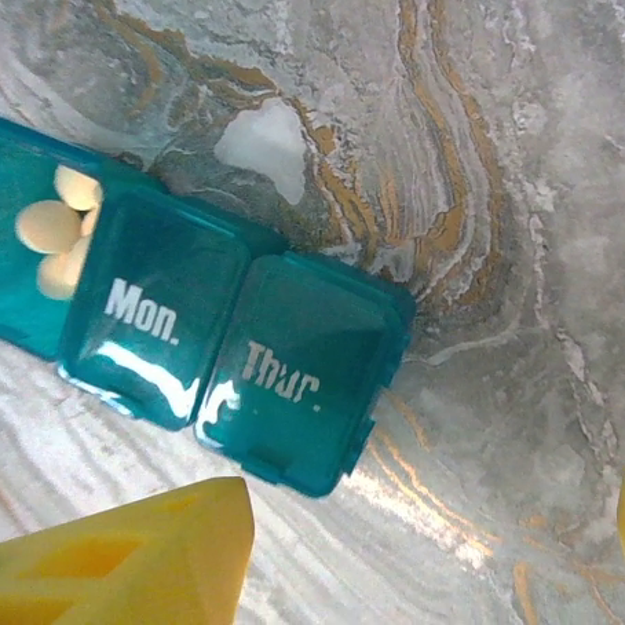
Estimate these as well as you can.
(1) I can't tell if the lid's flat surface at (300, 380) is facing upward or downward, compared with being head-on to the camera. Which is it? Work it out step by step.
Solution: Normal (right, down, forward): [-0.29, 0.18, -0.94]
Result: Downward.
